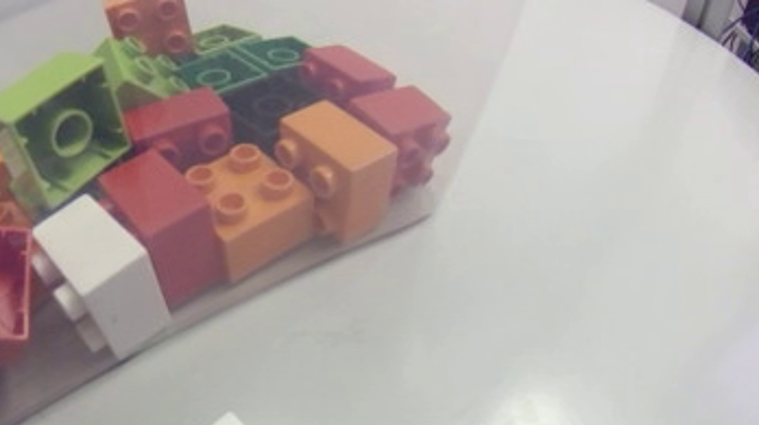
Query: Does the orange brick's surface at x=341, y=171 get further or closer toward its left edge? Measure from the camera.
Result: Closer.
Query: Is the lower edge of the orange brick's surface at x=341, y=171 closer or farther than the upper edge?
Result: Farther.
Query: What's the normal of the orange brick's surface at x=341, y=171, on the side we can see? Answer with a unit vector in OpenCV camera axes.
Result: (0.61, 0.62, -0.49)
